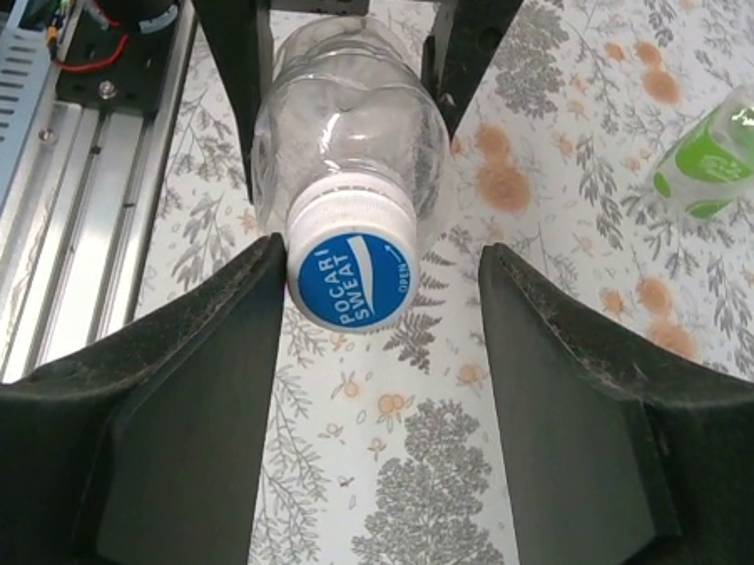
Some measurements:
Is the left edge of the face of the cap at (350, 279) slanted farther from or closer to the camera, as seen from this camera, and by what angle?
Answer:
closer by 2 degrees
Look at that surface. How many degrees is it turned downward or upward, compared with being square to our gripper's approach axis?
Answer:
up by 27 degrees
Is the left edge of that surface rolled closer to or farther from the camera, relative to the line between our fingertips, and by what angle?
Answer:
closer by 5 degrees
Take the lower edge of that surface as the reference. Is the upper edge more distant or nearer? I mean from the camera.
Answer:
nearer
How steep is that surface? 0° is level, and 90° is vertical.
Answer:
53 degrees
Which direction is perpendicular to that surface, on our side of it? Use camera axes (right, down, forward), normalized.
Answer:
[0.07, 0.53, -0.85]
